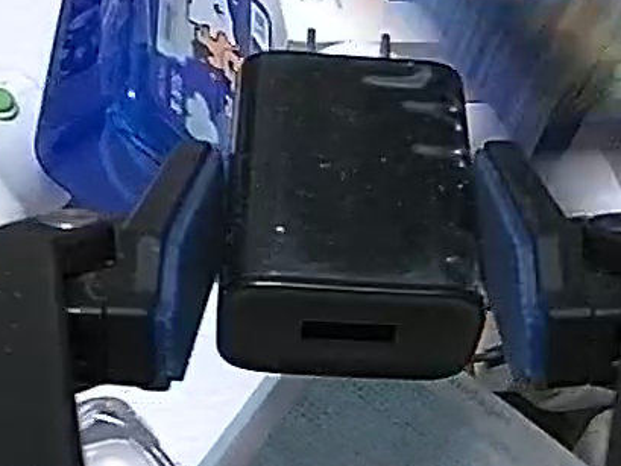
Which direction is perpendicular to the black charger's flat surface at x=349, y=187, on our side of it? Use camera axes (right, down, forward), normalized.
(0.02, -0.72, -0.70)
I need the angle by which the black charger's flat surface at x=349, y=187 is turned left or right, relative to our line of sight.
3 degrees right
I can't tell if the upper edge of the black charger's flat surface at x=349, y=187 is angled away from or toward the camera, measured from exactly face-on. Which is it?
away
